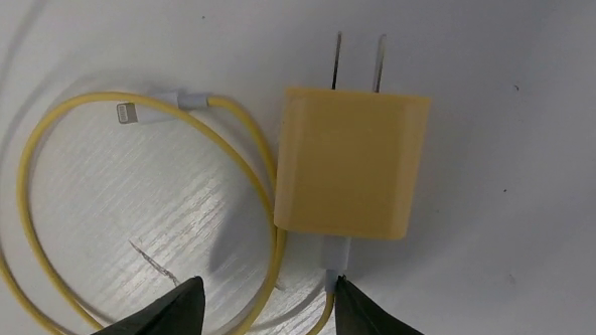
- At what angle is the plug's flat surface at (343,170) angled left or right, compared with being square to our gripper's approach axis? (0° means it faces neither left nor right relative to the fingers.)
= left by 12°
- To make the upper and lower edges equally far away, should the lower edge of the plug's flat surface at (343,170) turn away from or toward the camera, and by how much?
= turn it toward the camera by 10°
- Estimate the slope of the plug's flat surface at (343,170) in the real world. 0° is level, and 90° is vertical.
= 7°
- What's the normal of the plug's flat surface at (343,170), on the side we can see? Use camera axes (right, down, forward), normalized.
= x=-0.15, y=0.17, z=-0.97
